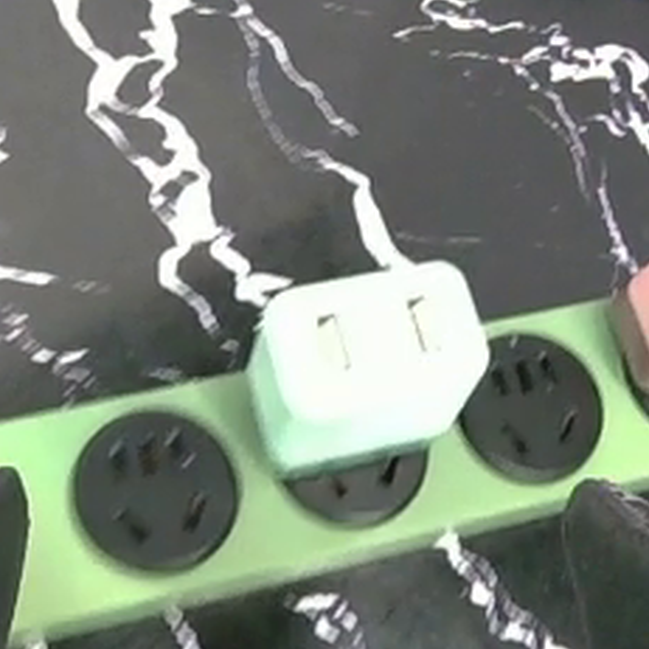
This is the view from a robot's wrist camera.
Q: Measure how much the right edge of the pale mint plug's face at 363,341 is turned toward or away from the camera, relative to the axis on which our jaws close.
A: Away by 6 deg
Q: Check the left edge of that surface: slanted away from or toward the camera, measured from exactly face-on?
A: Toward
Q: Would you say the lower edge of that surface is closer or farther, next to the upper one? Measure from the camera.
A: Closer
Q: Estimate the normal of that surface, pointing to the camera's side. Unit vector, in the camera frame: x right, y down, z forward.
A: [0.12, -0.39, -0.91]
